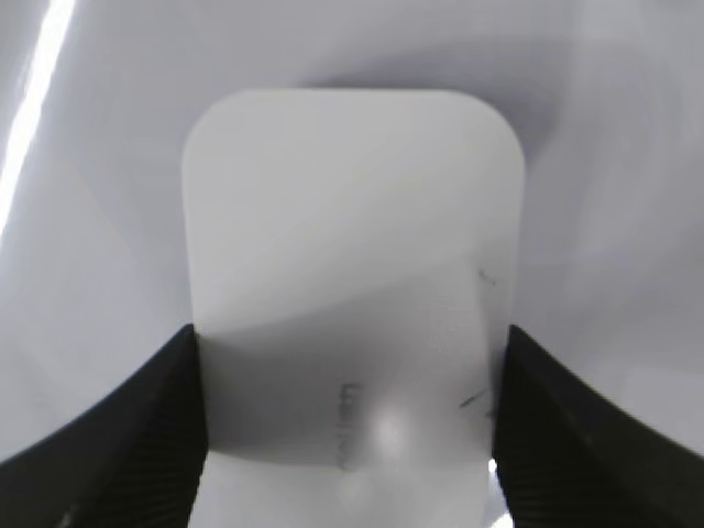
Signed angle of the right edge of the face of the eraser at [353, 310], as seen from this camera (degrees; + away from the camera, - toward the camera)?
-2
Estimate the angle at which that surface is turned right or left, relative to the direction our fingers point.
Left by 3°.
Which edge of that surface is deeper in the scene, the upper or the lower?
The lower edge.
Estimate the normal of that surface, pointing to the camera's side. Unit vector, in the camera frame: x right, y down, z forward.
x=-0.03, y=0.30, z=-0.95
